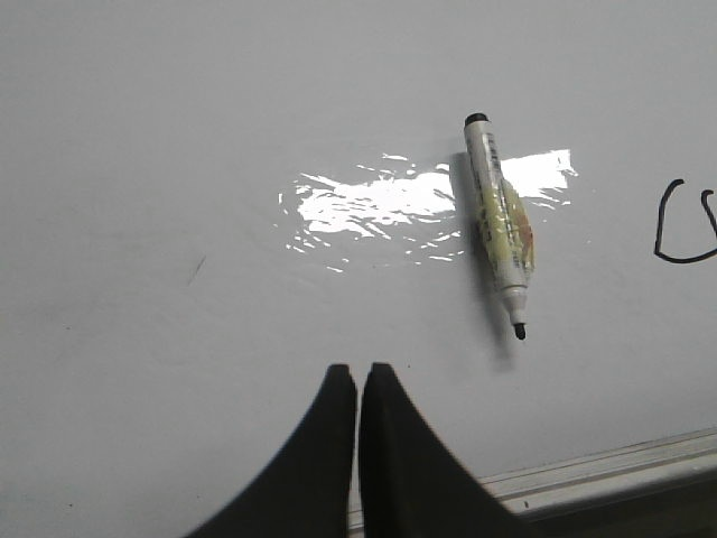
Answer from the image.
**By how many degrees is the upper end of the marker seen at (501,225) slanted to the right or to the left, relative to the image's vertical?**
left by 13°

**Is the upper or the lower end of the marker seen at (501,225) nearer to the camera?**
lower

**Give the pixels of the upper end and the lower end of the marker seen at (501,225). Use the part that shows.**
(475,113) and (528,338)

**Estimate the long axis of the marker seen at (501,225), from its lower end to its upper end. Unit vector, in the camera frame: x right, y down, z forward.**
[-0.13, -0.95, 0.29]

